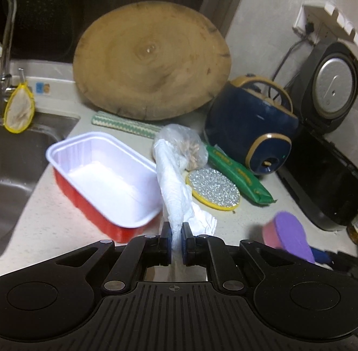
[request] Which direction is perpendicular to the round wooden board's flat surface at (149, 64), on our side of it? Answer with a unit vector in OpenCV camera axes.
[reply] x=0.09, y=0.35, z=-0.93
